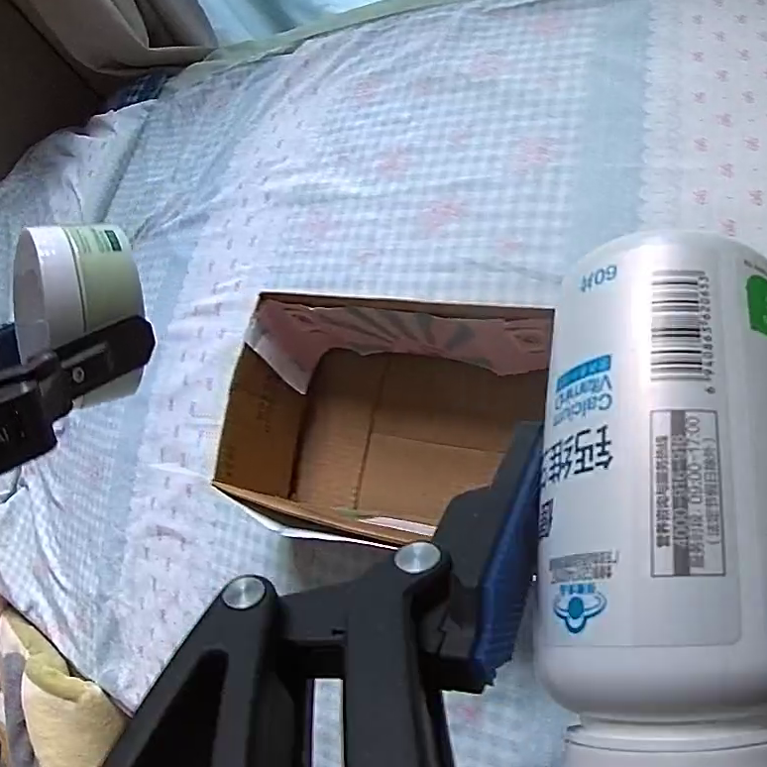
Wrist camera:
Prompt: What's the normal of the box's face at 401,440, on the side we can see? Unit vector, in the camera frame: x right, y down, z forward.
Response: x=-0.52, y=-0.29, z=-0.80

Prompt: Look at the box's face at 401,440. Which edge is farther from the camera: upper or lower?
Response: Upper.

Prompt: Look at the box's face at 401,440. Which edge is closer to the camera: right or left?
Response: Right.

